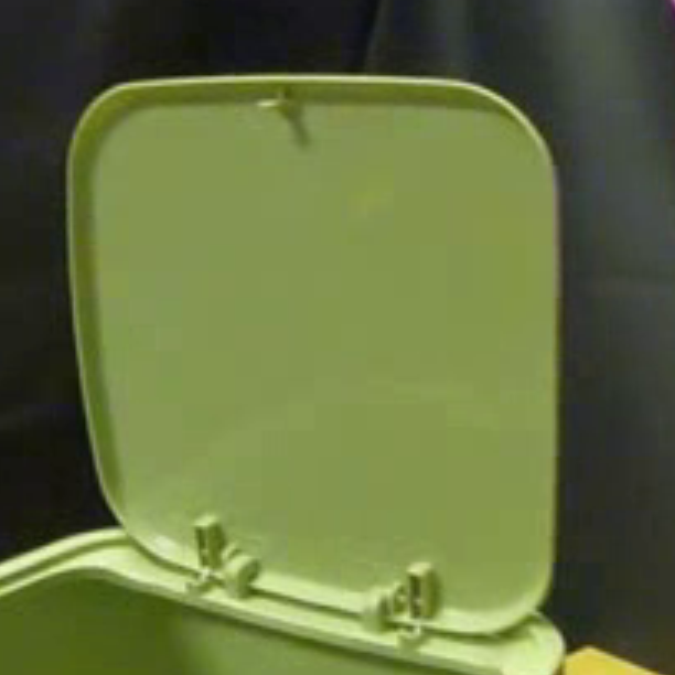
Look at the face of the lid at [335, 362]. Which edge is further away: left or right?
the left edge
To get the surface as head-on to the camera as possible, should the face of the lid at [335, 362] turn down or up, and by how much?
turn it 13 degrees up
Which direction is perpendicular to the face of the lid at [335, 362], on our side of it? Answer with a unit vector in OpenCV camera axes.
x=-0.46, y=0.17, z=-0.87
